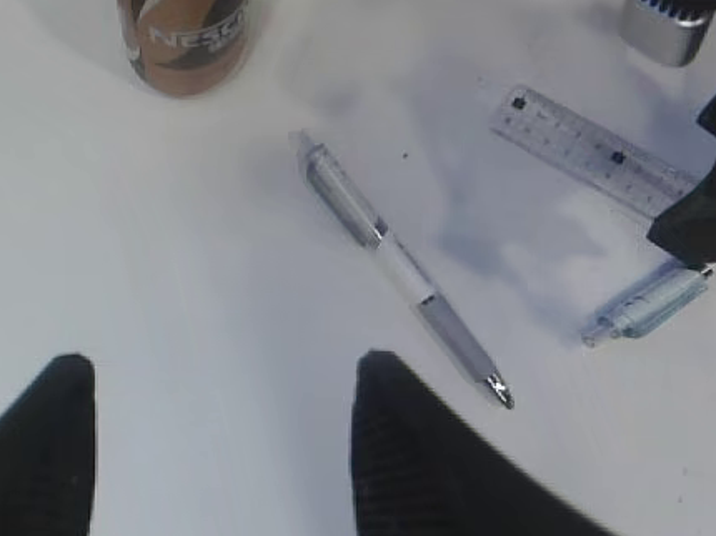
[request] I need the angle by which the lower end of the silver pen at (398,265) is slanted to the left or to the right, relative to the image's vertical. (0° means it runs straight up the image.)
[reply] to the right by 39 deg
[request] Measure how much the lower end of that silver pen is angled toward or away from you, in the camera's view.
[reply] toward me by 2 deg
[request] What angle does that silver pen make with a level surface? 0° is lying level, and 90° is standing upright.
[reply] 0 deg
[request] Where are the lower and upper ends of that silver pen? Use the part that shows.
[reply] (513,407) and (293,135)
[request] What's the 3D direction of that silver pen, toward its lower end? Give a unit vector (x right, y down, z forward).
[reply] (0.61, 0.79, -0.06)
